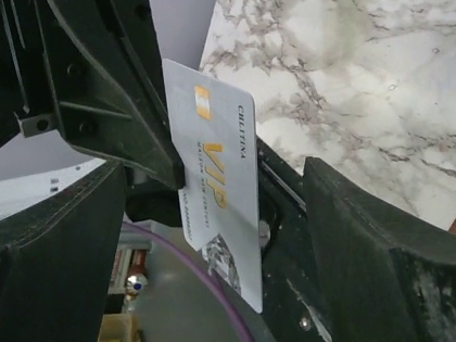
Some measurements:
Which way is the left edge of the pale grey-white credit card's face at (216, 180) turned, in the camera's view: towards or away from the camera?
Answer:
away
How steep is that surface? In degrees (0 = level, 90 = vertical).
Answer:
26°
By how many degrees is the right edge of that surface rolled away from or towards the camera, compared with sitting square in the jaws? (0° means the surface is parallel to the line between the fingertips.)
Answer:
towards by 52°
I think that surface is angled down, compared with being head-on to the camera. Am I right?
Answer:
yes
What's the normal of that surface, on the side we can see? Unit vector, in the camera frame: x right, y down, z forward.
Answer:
(-0.79, 0.36, -0.49)
